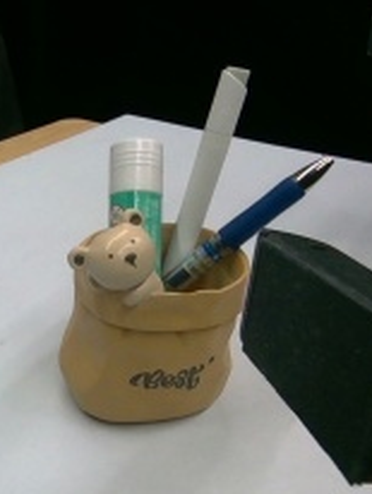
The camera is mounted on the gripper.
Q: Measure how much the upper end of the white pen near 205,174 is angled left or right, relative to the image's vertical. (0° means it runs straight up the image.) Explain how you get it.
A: Ends: upper 238,68; lower 174,270
Result: 18 degrees right
